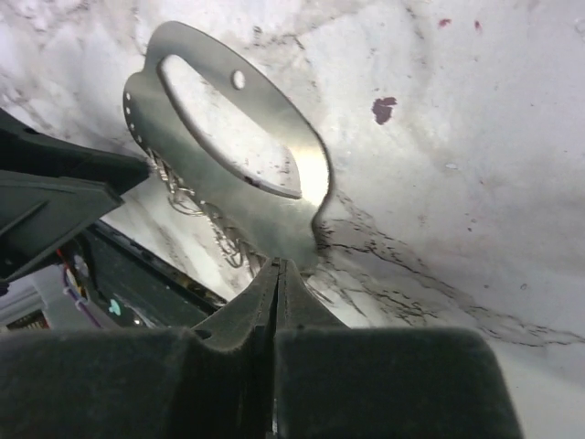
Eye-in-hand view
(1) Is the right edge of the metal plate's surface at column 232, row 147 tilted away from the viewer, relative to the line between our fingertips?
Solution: no
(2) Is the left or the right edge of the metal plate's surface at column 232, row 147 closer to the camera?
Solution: the right edge
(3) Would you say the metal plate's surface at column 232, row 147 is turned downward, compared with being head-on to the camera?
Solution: yes
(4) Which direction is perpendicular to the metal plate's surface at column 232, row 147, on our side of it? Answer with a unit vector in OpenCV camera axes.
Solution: (-0.62, 0.37, -0.69)
